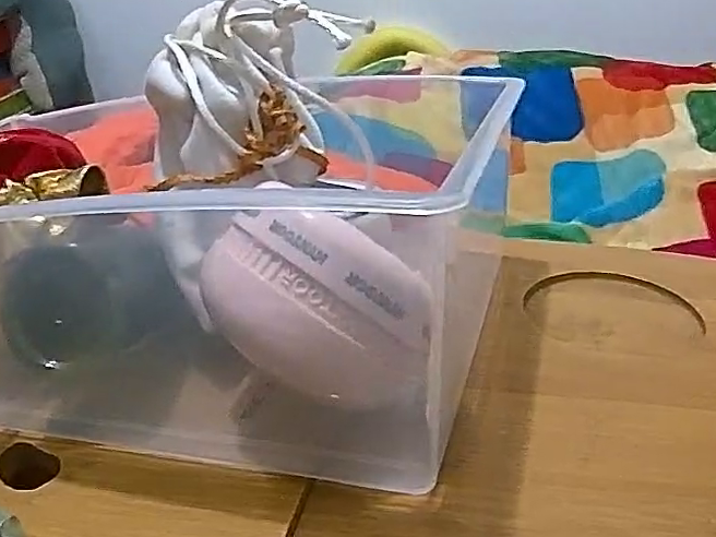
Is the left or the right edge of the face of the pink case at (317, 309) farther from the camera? the left edge
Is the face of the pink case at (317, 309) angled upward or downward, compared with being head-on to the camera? downward
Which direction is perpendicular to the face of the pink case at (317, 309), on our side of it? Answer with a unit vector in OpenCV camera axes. x=-0.27, y=0.49, z=-0.83
